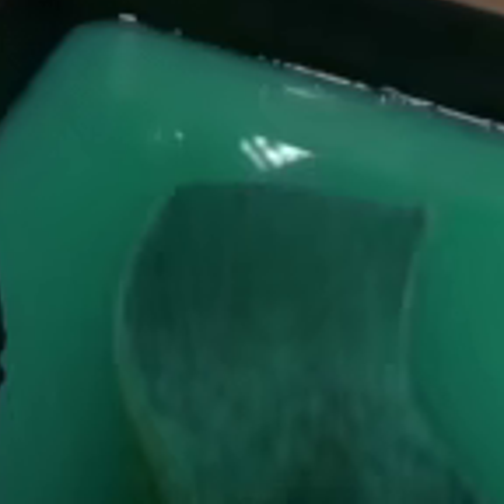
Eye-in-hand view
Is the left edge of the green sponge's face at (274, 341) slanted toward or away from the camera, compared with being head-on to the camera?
toward
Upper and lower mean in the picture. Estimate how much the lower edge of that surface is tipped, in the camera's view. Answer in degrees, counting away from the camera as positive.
-33
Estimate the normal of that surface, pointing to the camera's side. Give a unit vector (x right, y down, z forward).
x=0.13, y=-0.59, z=-0.80
